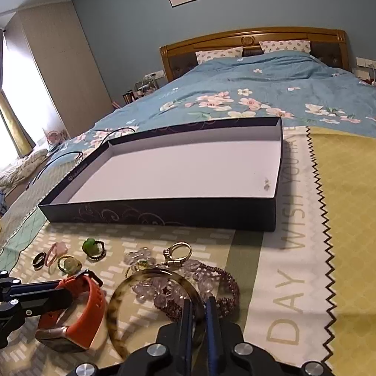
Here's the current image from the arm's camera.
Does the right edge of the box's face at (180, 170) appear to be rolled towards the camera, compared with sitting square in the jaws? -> Yep
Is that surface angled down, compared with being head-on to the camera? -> Nope
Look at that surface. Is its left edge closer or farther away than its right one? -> Farther away
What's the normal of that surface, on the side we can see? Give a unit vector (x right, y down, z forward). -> x=-0.27, y=-0.80, z=-0.53
